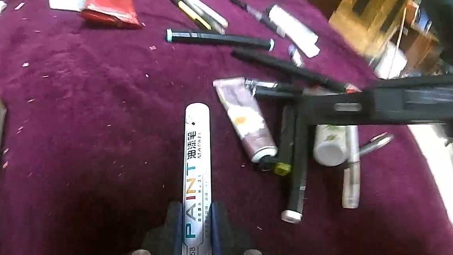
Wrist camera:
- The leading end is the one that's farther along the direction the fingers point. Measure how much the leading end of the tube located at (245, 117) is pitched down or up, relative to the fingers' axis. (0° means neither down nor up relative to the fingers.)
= 37 deg up
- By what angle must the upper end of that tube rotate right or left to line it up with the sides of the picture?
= turn it 24 deg right
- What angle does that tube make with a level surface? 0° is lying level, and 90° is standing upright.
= 8 deg
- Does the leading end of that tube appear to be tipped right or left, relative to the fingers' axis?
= left
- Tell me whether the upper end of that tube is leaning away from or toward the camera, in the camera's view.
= away
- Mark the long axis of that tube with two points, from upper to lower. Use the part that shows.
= (225, 74) and (264, 160)
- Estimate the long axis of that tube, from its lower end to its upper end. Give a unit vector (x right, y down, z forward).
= [-0.26, -0.72, 0.64]
